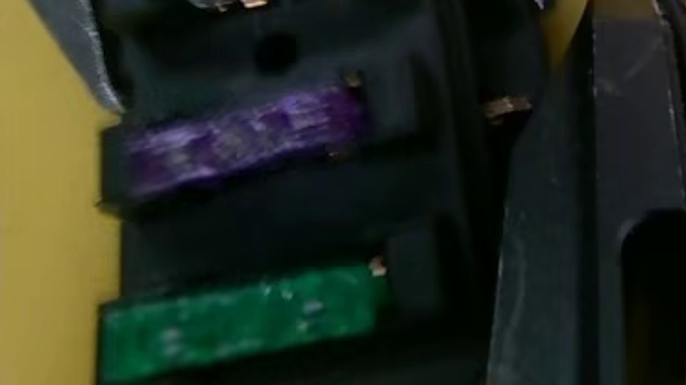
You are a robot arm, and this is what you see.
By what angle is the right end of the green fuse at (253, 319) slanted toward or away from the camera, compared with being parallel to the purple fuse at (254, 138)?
Away by 4°

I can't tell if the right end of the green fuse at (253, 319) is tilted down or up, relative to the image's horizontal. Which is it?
Up

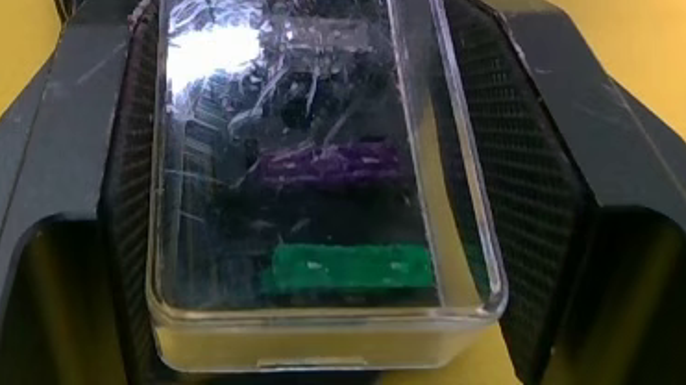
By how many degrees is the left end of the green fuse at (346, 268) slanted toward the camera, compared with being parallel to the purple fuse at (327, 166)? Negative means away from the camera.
-4

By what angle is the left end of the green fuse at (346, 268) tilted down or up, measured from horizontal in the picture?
Down by 2°

